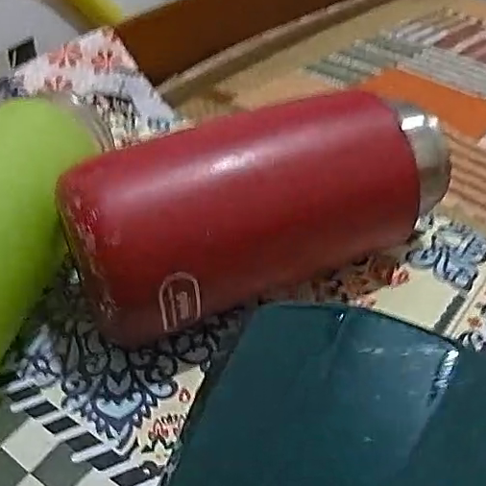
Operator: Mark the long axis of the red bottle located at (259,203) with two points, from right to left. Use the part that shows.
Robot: (445,142) and (78,276)
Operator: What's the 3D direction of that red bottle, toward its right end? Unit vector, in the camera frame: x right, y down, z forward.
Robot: (0.89, -0.35, 0.29)
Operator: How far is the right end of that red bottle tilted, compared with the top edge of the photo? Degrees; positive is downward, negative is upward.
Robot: -20
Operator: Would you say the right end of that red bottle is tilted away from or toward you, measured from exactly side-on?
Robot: away
